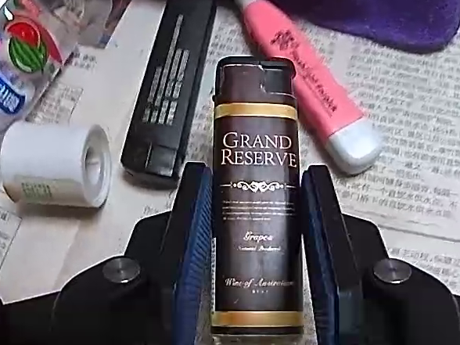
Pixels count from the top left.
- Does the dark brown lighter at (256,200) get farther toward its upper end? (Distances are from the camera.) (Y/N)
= Y
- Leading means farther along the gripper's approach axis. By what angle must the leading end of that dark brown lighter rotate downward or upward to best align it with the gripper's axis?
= turn it down by 48 degrees
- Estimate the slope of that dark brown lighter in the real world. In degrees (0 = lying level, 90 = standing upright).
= 6 degrees
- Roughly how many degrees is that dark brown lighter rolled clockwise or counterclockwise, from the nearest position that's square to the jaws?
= CW by 1 degree
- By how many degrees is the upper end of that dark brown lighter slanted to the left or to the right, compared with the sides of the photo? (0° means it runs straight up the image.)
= right by 1 degree
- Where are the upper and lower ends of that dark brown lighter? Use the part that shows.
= (258,57) and (254,341)
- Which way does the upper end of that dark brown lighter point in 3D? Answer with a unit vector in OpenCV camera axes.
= x=0.03, y=-0.97, z=0.24
